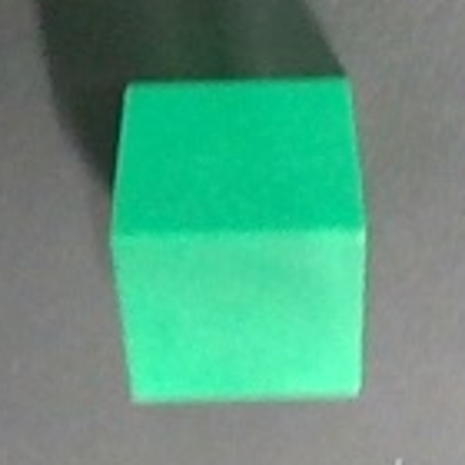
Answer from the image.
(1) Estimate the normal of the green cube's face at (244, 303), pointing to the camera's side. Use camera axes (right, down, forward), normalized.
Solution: [-0.03, 0.68, -0.74]
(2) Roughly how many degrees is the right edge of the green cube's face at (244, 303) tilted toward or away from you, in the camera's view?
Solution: 2 degrees toward me
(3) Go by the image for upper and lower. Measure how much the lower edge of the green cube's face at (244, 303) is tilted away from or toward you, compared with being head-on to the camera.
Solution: 46 degrees away from me
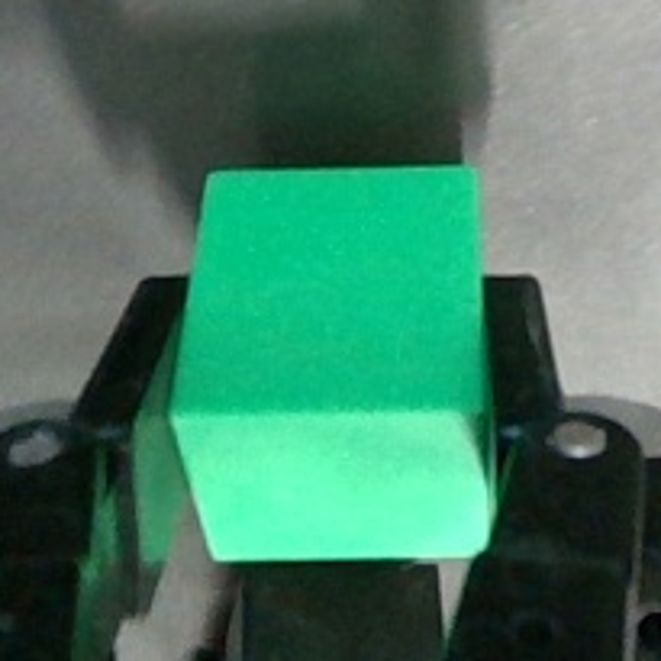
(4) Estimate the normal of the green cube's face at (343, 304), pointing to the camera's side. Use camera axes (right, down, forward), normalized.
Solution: [-0.06, -0.54, -0.84]
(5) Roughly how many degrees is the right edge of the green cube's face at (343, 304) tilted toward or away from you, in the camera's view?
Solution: 4 degrees toward me
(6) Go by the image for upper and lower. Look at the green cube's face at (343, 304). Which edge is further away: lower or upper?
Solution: the upper edge
